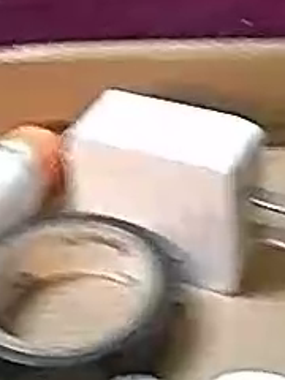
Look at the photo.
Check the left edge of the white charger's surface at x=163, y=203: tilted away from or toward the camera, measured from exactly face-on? away from the camera
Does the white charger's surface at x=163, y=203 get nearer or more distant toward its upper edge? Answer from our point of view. nearer
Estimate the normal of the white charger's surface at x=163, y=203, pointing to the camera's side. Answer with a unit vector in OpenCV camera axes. [-0.46, 0.49, -0.74]
